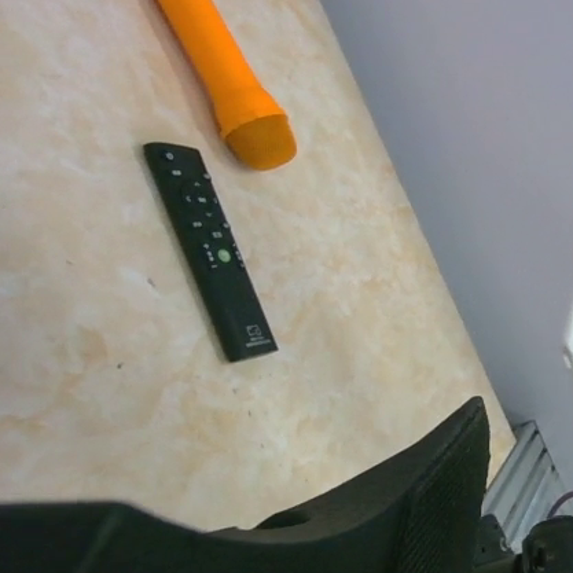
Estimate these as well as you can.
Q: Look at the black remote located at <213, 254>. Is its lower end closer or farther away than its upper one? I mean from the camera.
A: Closer.
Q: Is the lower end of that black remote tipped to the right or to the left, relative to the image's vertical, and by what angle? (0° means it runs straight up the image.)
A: 21° right.
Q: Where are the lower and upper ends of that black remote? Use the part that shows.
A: <254, 358> and <168, 140>
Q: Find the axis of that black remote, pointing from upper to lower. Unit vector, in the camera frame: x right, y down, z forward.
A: [0.31, 0.94, -0.16]
